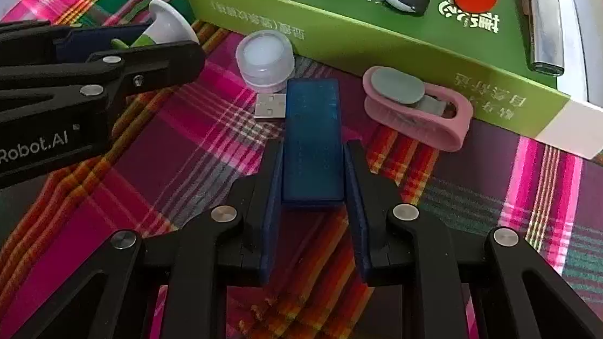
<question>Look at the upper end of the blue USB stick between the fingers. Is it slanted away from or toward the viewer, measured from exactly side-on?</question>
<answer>away</answer>
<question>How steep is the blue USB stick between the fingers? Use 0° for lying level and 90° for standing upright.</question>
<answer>4 degrees</answer>
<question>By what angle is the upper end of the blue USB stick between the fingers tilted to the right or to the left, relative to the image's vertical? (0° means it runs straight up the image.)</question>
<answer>left by 2 degrees</answer>
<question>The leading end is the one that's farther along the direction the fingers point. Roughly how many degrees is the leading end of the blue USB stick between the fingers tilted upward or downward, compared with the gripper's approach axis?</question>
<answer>up by 39 degrees</answer>
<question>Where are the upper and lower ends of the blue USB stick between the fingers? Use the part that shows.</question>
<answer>(311, 78) and (315, 207)</answer>
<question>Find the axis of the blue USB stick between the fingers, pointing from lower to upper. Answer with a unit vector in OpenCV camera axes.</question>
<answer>x=-0.01, y=-0.95, z=0.31</answer>
